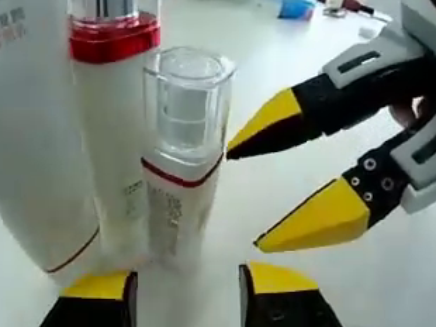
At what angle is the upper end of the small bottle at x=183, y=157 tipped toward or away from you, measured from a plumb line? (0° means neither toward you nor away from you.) Away by 7°.
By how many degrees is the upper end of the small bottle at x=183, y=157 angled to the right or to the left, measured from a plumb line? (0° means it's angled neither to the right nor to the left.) Left by 1°.
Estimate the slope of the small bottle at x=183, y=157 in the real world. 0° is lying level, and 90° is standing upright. 83°.
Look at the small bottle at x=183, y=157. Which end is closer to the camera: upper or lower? Upper.
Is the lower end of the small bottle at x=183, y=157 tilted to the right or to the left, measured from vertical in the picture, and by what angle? Left by 4°.
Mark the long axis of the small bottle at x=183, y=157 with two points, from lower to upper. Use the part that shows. x=175, y=266 and x=191, y=47
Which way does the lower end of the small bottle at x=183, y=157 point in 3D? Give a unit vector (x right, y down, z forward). x=-0.12, y=0.80, z=0.58
